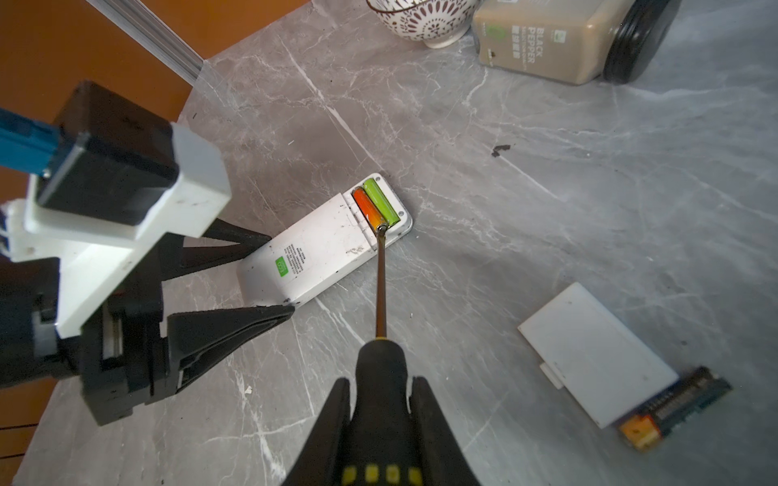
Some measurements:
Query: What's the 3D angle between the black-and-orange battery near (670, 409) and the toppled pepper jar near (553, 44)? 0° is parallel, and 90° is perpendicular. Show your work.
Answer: Ends: right (715, 372); left (629, 442)
Axis, left to right (right, down, forward): [0.73, -0.68, -0.08]
Other ends: right (657, 51); left (469, 38)
Other axis, left to right: [0.67, 0.48, -0.57]
Result: 78 degrees
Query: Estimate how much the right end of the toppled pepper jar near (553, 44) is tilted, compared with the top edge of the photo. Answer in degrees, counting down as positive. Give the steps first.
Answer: Ends: right (657, 51); left (469, 38)
Result: 4
